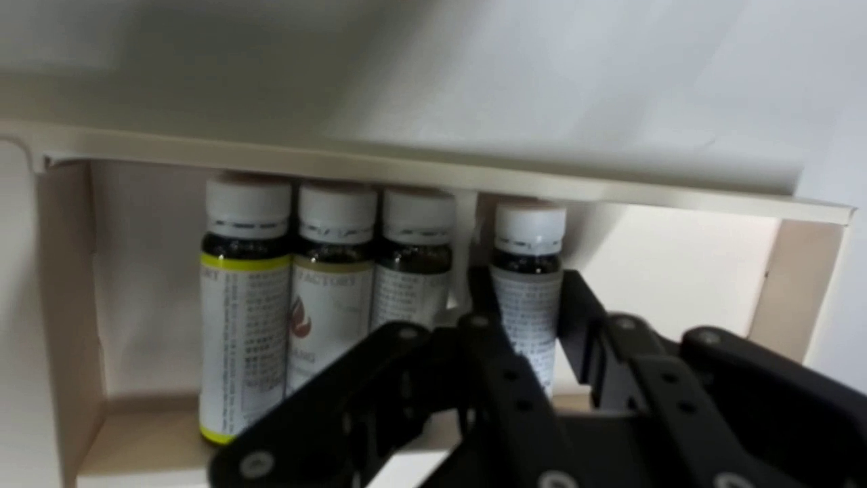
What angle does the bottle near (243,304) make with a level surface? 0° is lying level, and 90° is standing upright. 1°
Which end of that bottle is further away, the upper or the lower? lower
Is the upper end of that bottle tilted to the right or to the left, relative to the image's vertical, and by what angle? 1° right
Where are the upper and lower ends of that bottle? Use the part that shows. (246,174) and (241,442)
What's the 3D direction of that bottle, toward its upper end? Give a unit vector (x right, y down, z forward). (0.10, -0.97, -0.21)
